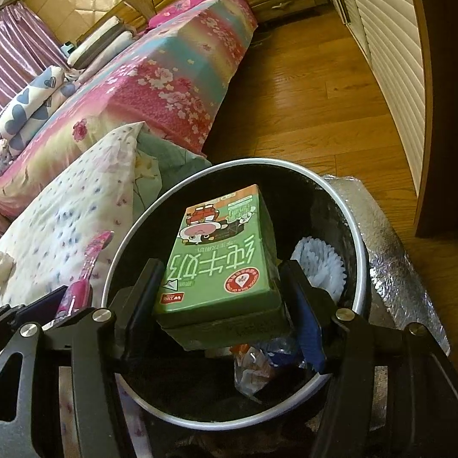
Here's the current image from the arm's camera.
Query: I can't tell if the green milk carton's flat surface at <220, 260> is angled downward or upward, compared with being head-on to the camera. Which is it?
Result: Upward
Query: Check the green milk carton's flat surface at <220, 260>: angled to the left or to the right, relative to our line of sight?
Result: To the left
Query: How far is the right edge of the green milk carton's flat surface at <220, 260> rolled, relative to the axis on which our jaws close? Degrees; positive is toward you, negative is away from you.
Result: 20
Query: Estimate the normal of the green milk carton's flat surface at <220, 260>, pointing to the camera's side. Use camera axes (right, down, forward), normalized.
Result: x=-0.32, y=-0.75, z=-0.58
